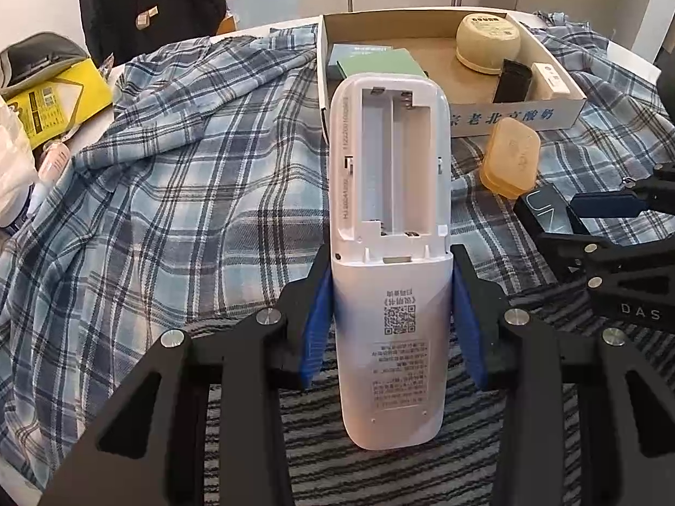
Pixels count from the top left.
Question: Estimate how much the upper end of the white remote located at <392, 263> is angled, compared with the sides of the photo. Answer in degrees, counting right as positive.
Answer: -1

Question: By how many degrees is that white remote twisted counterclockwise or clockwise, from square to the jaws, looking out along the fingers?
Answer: 1 deg counterclockwise.

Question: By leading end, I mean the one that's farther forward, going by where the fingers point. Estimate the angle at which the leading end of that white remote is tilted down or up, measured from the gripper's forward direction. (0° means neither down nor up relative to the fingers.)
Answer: 63 deg up.

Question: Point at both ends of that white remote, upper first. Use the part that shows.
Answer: <390, 72> and <395, 451>

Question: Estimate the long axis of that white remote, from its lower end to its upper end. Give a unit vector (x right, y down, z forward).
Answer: [0.00, -1.00, -0.06]

